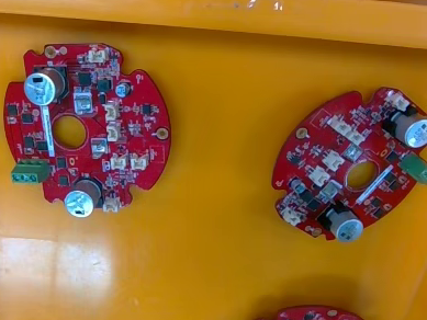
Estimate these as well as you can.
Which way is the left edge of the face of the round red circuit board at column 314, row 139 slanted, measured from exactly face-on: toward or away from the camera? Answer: toward the camera
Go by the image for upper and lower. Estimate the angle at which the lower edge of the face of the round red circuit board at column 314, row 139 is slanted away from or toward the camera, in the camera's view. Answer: away from the camera by 29°
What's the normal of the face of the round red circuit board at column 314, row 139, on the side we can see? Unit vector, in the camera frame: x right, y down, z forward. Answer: [0.26, 0.47, -0.84]
